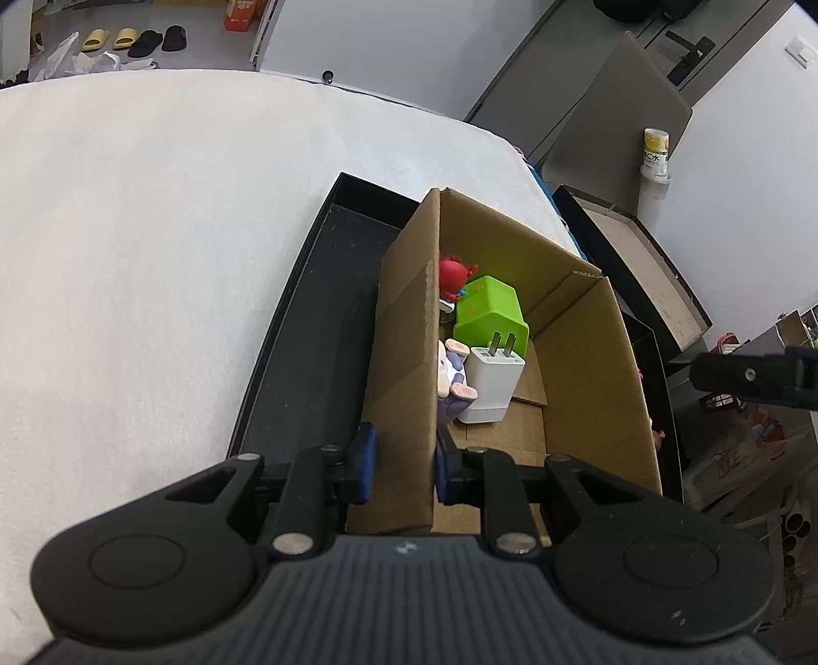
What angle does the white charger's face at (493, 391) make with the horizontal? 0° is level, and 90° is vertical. 51 degrees
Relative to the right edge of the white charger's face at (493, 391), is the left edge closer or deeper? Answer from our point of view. closer
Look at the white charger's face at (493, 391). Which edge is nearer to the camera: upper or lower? upper
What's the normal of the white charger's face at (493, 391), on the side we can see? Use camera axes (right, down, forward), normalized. (0.36, 0.35, -0.87)
